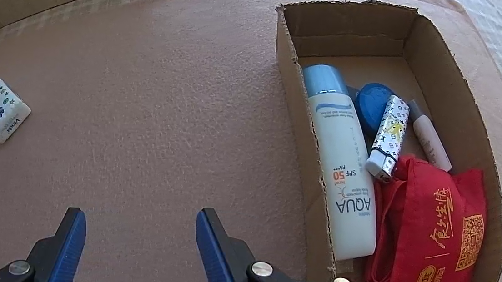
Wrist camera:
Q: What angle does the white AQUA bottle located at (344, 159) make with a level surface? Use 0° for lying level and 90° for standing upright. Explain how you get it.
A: Ends: upper (319, 62); lower (353, 258)
Axis, lower to upper (right, down, forward): x=-0.08, y=-0.90, z=0.42
Up: x=0.04, y=-0.43, z=-0.90
Result: 1 deg
